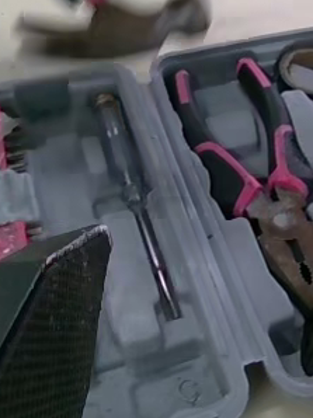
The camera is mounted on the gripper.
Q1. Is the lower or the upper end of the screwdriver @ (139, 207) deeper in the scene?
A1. upper

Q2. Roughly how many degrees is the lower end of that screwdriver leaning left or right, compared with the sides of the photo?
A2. right by 18°

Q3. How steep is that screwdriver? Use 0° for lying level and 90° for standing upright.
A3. 2°

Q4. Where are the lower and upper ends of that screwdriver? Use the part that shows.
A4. (175, 319) and (102, 93)

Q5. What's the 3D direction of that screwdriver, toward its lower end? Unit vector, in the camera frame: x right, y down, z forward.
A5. [0.25, 0.74, -0.62]

